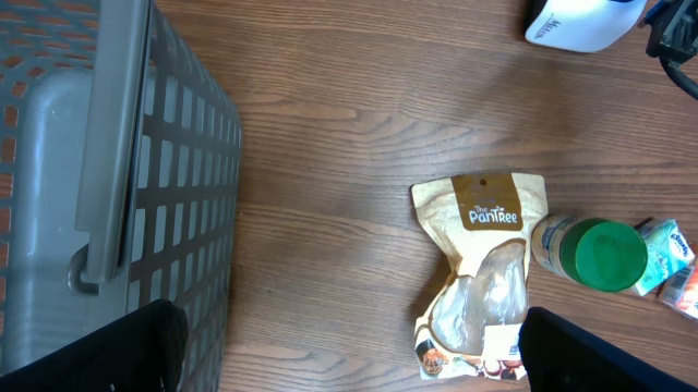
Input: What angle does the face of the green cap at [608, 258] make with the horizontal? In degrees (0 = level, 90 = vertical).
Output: 0°
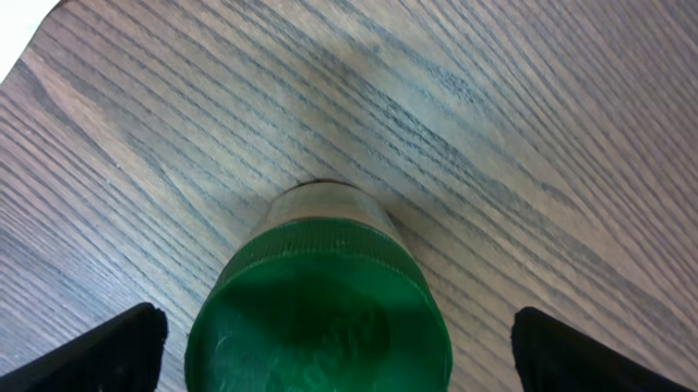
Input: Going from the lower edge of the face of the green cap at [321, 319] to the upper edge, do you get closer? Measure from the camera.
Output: Yes
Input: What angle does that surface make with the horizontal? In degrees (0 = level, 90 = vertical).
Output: 6°
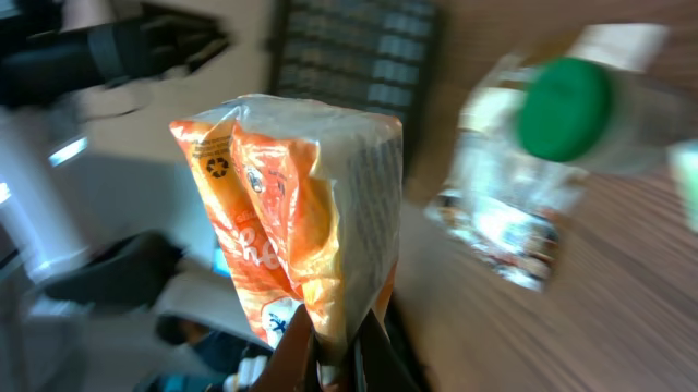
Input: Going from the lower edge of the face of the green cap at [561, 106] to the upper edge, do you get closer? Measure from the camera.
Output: No
